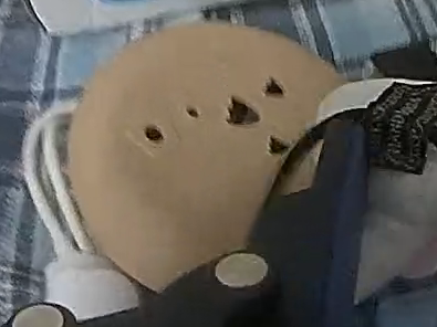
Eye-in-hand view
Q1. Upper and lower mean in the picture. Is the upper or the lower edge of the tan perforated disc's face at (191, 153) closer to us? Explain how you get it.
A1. Normal (right, down, forward): (0.14, -0.53, -0.84)
Result: the lower edge

